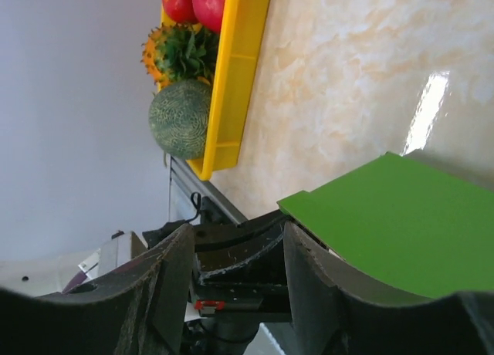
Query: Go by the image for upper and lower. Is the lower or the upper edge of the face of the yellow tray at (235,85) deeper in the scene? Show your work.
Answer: Normal (right, down, forward): (0.65, 0.49, -0.58)
Result: The lower edge.
